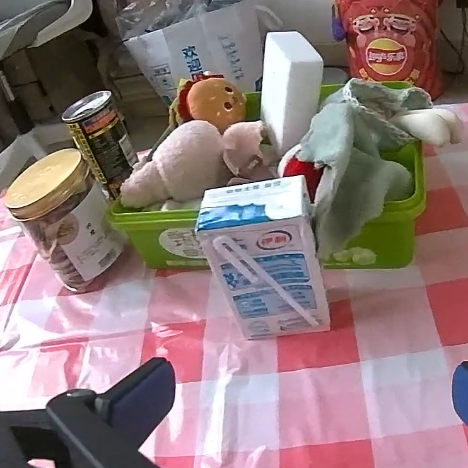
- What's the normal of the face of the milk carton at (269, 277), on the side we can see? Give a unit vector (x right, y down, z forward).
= [-0.08, 0.64, -0.76]
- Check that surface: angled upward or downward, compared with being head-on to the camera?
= downward
